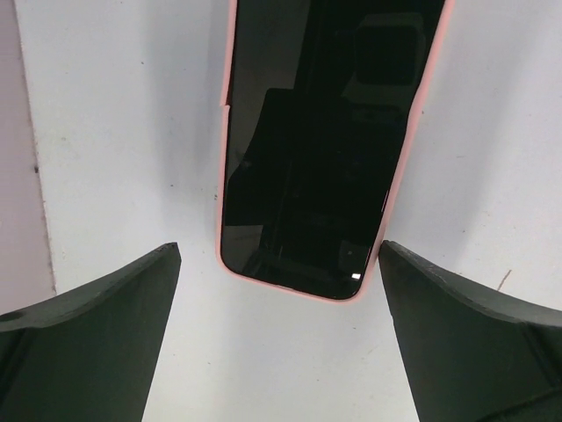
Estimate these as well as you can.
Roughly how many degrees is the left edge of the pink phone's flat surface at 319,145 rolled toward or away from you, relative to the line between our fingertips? 12° away
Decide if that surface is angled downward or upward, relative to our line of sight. down
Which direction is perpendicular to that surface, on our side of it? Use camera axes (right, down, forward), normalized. (-0.22, 0.38, -0.90)
